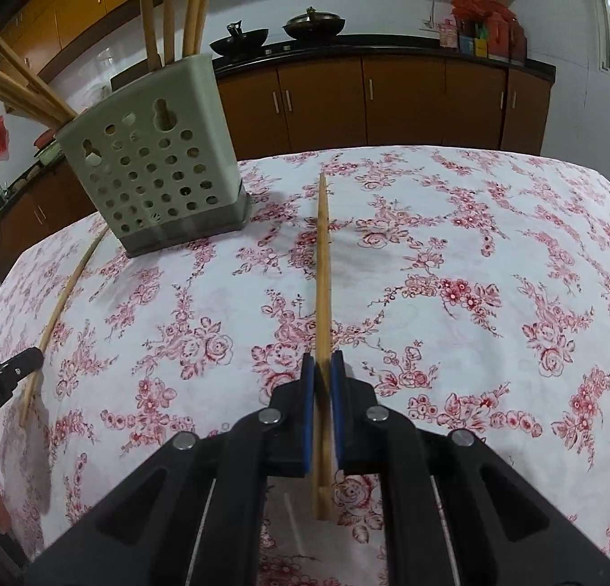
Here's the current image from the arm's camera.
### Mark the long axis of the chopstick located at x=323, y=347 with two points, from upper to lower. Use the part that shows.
x=323, y=172 and x=323, y=519

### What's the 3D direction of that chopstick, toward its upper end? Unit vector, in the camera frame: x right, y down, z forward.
x=0.04, y=-0.75, z=0.66

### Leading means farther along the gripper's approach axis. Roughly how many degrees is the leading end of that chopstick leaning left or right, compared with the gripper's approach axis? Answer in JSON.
{"direction": "none", "degrees": 0}

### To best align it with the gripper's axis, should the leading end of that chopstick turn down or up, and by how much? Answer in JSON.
{"turn": "down", "degrees": 34}

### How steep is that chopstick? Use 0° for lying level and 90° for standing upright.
1 deg.

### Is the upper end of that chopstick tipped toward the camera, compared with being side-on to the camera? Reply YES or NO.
NO

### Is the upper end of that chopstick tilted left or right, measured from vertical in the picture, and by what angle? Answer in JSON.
{"direction": "none", "degrees": 0}

